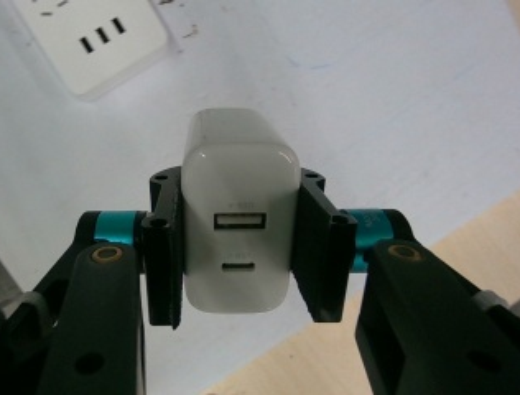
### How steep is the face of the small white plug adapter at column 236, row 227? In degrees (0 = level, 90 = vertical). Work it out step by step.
Normal (right, down, forward): (0.18, 0.34, -0.93)
Up: (0.25, 0.09, -0.96)
Result: 15°.

